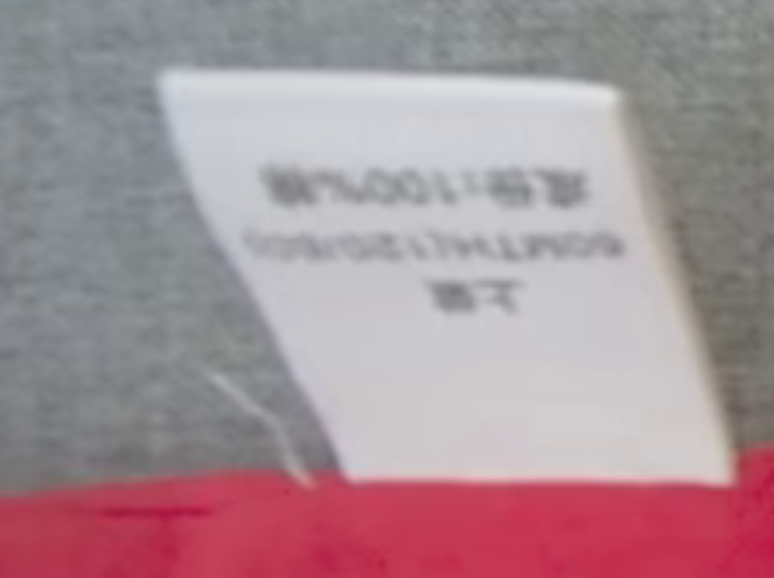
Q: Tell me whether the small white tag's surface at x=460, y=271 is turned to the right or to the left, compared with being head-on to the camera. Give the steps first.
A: Normal (right, down, forward): [-0.33, 0.66, -0.68]
Result: To the left
